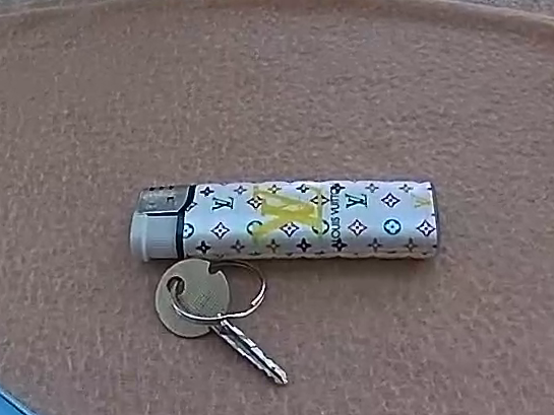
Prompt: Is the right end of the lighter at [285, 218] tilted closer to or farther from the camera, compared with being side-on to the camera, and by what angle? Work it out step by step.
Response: Ends: right [439, 222]; left [129, 223]
Axis, left to right (right, down, forward): x=1.00, y=-0.01, z=-0.10
Result: closer by 5 degrees

